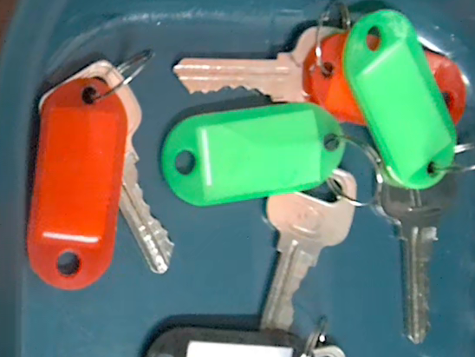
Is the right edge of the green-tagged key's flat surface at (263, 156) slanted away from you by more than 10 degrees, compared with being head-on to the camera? Yes.
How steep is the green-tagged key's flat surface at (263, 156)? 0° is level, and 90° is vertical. 5 degrees.
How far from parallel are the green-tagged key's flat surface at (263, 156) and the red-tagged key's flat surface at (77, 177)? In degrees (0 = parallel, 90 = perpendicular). 5 degrees.
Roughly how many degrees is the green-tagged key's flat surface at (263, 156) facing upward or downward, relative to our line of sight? Down by 3 degrees.
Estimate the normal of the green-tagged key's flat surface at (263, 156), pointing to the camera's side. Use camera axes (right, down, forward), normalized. (0.47, 0.07, -0.88)
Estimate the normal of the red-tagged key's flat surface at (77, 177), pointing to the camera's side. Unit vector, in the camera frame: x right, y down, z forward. (0.40, 0.08, -0.92)
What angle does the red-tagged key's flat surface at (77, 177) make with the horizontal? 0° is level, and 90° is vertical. 9 degrees.
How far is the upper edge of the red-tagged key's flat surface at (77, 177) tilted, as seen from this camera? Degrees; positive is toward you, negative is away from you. 4
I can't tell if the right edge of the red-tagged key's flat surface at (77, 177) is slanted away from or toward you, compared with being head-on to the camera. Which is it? Away.
